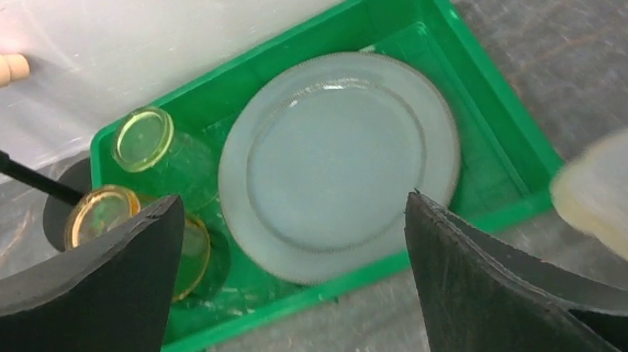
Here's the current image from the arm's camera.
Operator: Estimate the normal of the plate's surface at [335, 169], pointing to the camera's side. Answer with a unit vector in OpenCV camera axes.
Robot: (-0.33, -0.36, -0.87)
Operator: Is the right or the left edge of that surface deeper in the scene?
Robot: The left edge.
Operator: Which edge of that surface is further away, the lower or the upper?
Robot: The upper edge.
